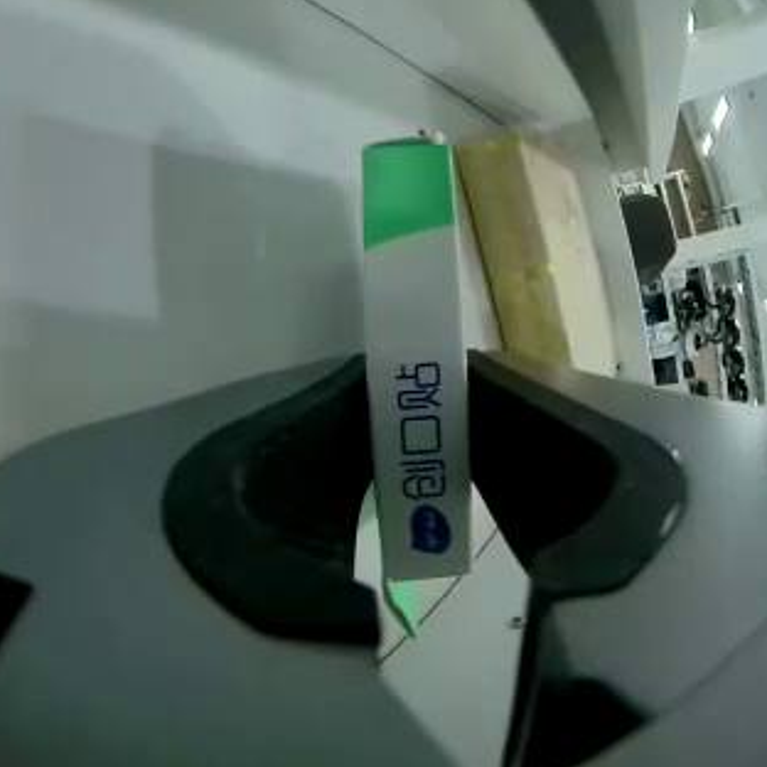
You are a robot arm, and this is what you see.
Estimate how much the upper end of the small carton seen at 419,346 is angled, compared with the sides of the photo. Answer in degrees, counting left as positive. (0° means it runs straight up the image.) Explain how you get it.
Ends: upper 408,140; lower 430,580
Result: 3

